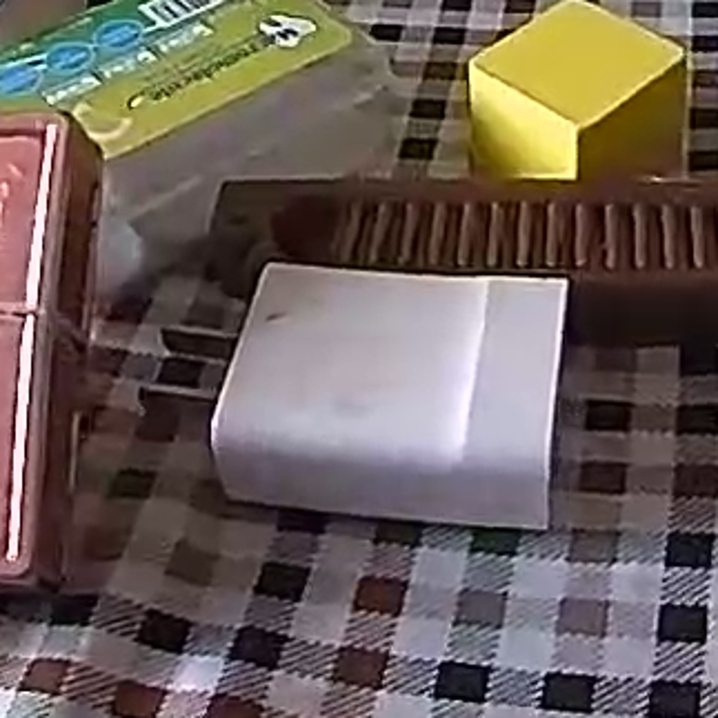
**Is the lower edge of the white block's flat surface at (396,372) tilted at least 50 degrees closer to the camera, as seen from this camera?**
No

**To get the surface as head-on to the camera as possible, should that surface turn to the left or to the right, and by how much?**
Turn it right by 7 degrees

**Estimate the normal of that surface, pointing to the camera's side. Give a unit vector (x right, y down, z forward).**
[-0.12, -0.62, -0.78]

